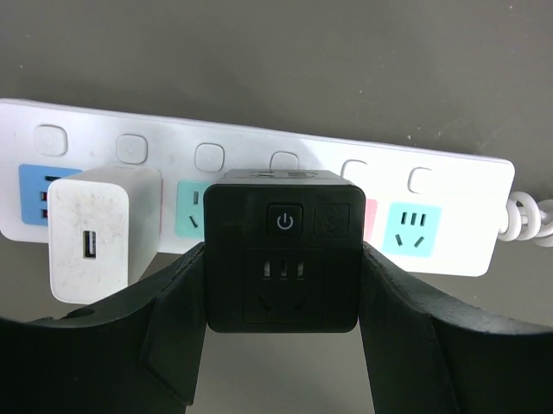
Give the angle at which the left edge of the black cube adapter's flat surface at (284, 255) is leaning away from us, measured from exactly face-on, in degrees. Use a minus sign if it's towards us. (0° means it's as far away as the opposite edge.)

-2

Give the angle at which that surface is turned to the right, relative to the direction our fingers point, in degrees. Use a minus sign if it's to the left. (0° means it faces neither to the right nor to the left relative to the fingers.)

4

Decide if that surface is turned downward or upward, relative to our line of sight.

Down.

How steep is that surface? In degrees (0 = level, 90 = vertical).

8°.

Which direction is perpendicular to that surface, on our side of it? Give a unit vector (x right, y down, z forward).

(0.02, 0.13, -0.99)

